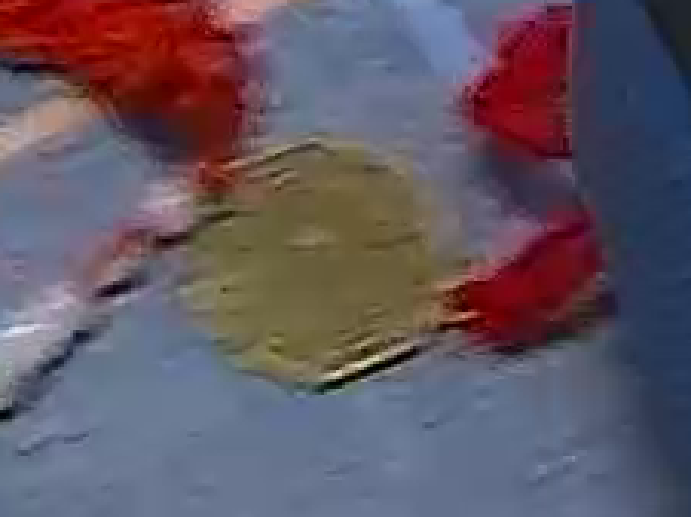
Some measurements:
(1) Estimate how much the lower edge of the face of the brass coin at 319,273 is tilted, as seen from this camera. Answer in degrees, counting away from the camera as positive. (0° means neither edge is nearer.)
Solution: -19
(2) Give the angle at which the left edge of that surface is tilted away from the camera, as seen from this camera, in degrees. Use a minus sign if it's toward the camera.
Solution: -5
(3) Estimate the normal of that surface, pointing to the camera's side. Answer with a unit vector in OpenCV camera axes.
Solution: [0.10, -0.34, -0.94]
